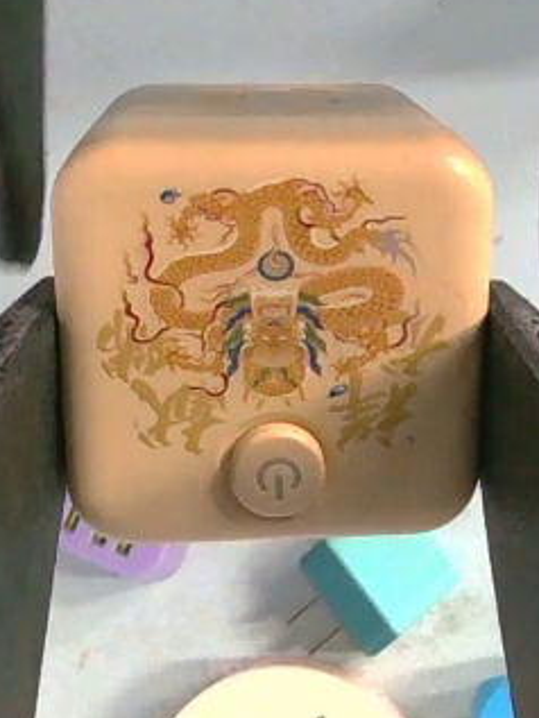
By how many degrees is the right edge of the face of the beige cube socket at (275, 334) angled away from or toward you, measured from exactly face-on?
3° away from me

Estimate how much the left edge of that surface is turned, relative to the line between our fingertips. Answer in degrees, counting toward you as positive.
3

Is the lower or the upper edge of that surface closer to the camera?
the upper edge

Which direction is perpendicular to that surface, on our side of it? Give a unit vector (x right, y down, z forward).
(0.04, 0.37, -0.93)

